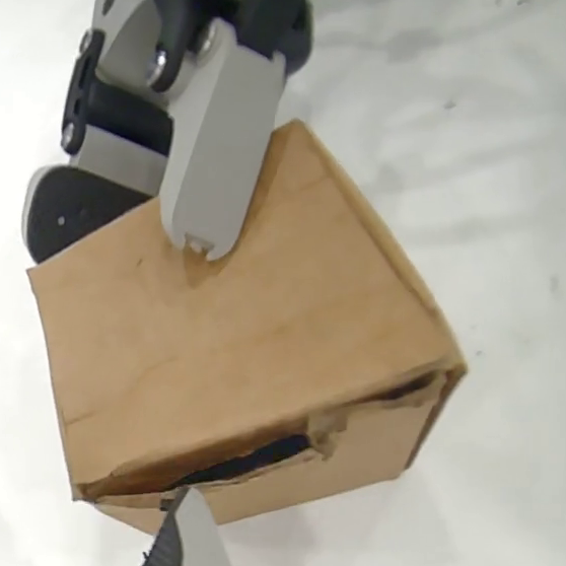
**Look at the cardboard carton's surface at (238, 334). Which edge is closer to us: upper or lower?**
lower

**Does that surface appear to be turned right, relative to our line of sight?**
no

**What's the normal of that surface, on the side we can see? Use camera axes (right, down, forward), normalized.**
(-0.15, -0.55, -0.82)

